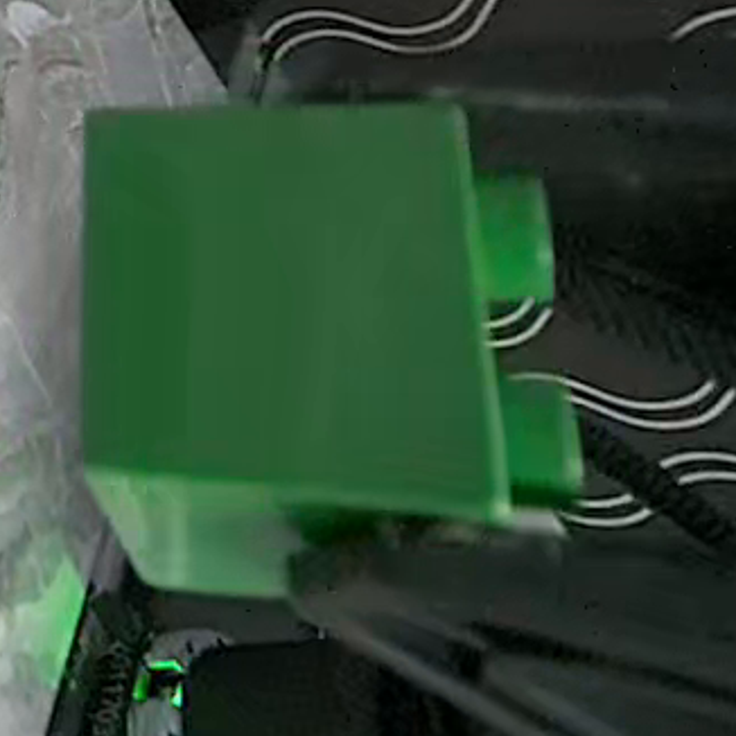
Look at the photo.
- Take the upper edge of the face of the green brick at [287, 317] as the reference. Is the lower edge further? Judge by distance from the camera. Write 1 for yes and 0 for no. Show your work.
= Normal (right, down, forward): x=-0.03, y=-0.31, z=-0.95
Result: 0
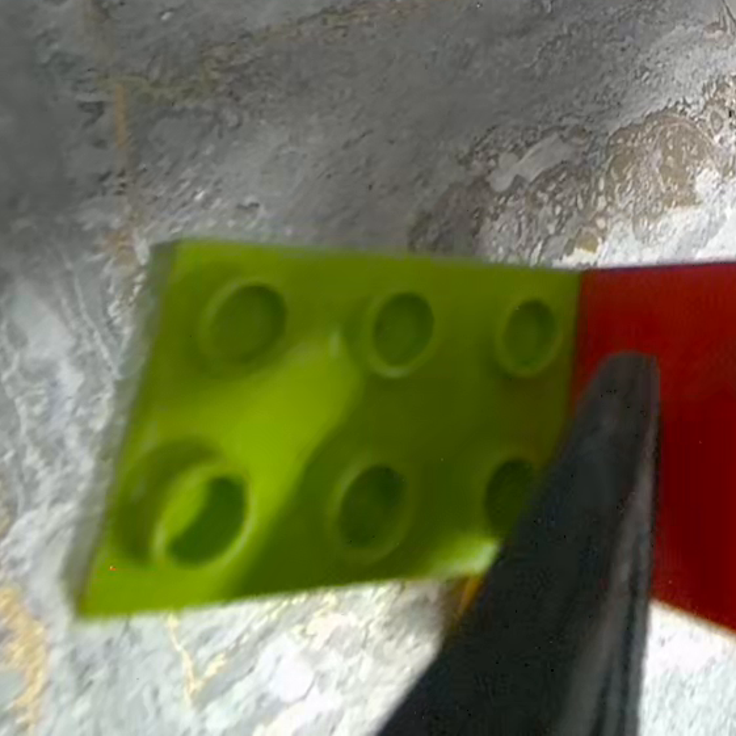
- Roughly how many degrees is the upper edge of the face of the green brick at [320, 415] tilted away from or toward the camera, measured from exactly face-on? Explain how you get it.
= Normal (right, down, forward): x=0.22, y=0.10, z=-0.97
Result: 8° toward
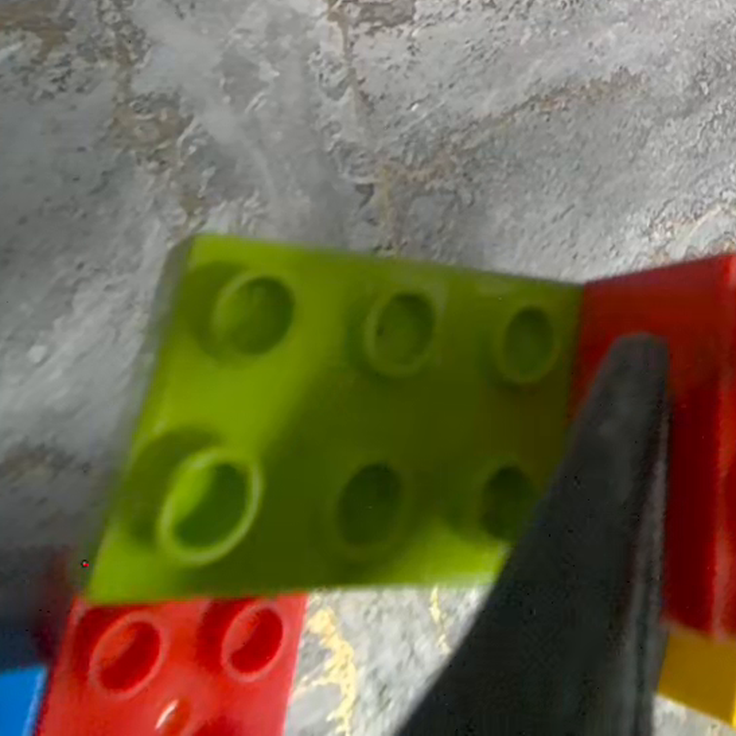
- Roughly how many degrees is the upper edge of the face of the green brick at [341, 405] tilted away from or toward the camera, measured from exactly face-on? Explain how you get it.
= Normal (right, down, forward): x=0.12, y=0.09, z=-0.99
Result: 7° toward
